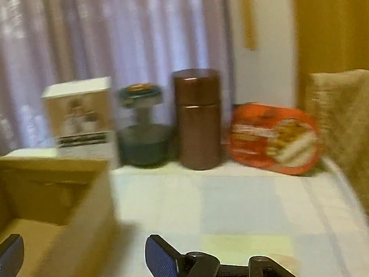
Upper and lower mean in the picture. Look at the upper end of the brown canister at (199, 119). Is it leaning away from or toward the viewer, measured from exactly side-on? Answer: Toward
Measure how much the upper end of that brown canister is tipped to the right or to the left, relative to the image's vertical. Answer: Left by 5 degrees
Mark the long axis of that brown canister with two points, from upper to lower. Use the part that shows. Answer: (194, 69) and (202, 169)
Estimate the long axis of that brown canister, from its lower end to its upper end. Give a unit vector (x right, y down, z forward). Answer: (-0.08, -0.94, -0.33)
